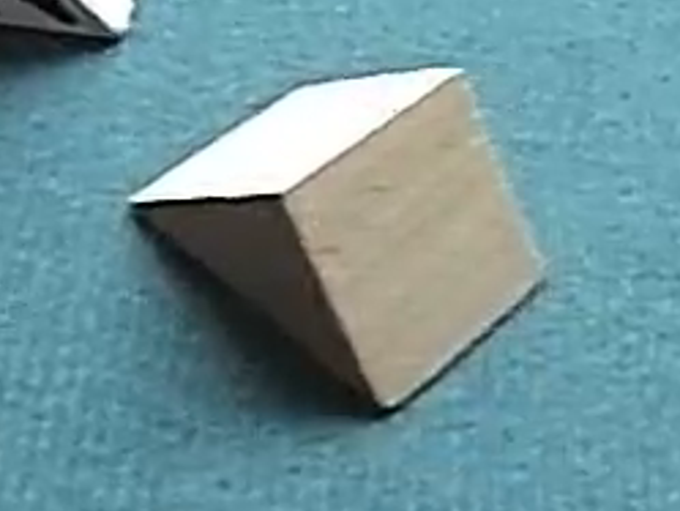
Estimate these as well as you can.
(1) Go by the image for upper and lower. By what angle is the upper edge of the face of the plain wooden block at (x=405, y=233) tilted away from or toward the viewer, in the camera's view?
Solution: Away by 4°.
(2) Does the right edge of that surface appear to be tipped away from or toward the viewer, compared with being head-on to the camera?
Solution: Away.
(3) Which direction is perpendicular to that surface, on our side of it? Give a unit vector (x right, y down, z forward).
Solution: [0.63, -0.04, -0.77]
